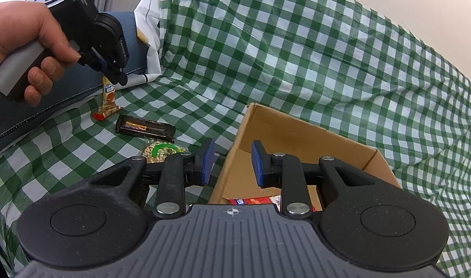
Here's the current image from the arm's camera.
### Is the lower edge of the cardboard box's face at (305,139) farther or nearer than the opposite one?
farther

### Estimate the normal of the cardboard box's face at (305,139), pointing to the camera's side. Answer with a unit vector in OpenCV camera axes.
[-0.19, 0.51, -0.84]

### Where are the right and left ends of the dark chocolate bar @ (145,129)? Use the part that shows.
(175,134) and (116,123)

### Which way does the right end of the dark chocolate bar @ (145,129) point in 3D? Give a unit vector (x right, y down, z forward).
[0.91, 0.12, 0.40]

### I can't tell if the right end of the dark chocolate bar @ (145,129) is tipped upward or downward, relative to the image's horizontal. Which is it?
downward

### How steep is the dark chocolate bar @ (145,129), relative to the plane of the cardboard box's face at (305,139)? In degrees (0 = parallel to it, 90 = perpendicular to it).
27°

